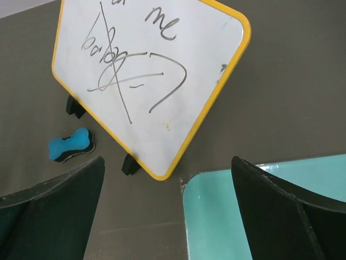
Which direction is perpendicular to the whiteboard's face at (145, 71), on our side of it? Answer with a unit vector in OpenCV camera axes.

(-0.57, 0.15, -0.81)

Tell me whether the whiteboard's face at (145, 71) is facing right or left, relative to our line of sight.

left

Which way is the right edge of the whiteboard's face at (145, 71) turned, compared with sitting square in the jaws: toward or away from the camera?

toward the camera

